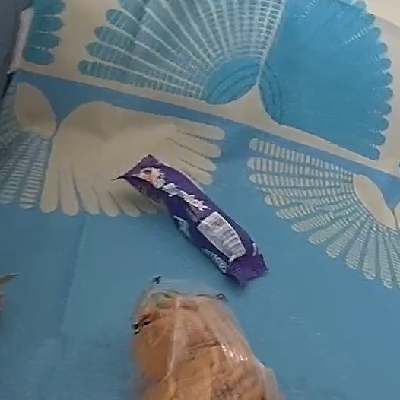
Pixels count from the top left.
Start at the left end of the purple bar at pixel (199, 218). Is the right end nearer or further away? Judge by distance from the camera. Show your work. Ends: right (259, 279); left (137, 158)
Axis, left to right (right, down, forward): [0.66, 0.64, -0.39]
Result: Nearer.
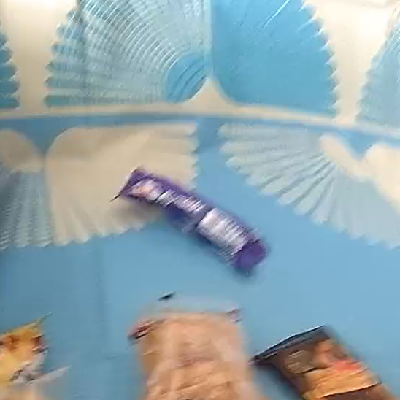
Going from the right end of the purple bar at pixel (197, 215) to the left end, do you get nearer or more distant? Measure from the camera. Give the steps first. Ends: left (131, 172); right (262, 261)
Axis, right to left (right, down, forward): [-0.79, -0.51, 0.35]
Result: More distant.
